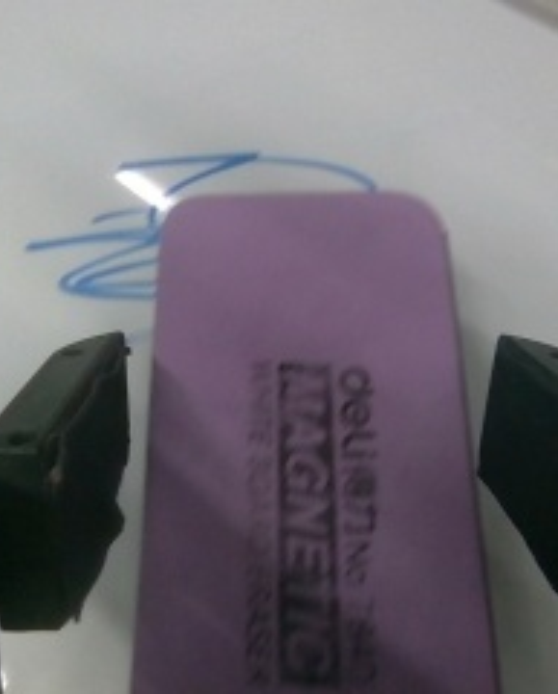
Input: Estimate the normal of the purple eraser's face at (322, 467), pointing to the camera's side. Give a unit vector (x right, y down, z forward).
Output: [0.02, -0.31, -0.95]
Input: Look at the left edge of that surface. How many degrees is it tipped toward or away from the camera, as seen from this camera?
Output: 5° toward
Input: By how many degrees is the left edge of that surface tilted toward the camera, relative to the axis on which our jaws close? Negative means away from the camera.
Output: -2
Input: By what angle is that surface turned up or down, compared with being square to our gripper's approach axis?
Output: 36° up
